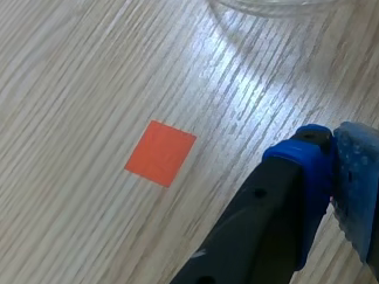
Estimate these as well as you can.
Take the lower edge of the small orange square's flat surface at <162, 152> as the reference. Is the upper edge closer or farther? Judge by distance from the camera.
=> farther
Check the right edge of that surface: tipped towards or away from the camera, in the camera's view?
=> towards
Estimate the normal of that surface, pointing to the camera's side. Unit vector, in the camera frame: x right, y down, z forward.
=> [-0.41, -0.32, -0.86]
